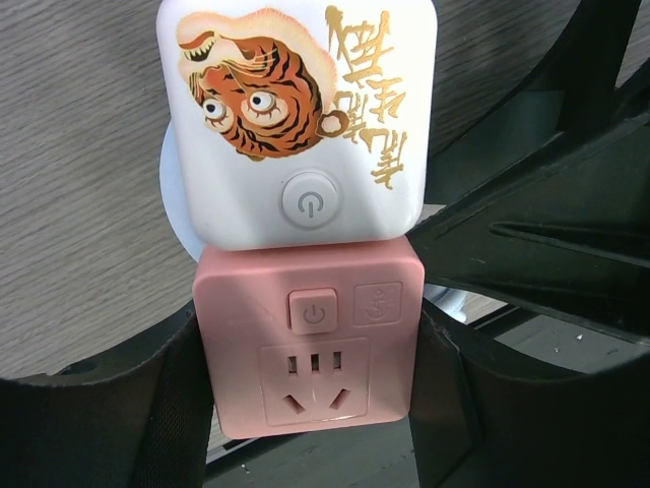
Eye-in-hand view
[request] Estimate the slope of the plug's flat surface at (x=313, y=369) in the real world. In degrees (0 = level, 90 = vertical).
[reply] 8 degrees.
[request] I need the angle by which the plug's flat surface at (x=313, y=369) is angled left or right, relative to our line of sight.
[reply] 4 degrees right.
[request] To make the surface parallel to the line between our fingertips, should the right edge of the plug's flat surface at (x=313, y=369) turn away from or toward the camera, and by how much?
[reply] Turn it 4 degrees toward the camera.
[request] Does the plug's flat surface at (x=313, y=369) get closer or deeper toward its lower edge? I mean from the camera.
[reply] Deeper.
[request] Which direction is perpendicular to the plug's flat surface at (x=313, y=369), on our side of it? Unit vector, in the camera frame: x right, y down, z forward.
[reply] x=0.07, y=0.40, z=-0.91
